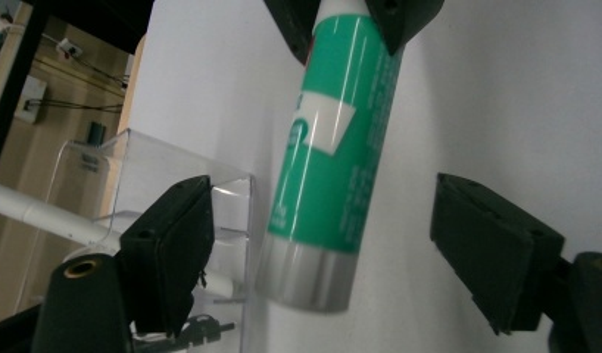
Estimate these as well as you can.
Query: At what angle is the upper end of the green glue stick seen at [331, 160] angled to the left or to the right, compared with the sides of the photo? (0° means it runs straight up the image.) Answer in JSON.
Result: {"direction": "right", "degrees": 11}
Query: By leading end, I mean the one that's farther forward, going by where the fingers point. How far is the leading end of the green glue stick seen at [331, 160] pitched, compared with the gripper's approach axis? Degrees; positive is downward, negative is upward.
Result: -67
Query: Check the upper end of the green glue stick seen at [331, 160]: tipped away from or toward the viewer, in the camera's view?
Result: Away.
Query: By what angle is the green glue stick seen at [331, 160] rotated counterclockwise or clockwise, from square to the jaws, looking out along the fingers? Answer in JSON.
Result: {"direction": "CW", "degrees": 13}
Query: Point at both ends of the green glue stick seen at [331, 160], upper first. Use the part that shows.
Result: [362, 0] and [301, 309]
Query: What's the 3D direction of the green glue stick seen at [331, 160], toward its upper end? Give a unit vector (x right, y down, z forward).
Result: x=0.20, y=-0.97, z=0.10
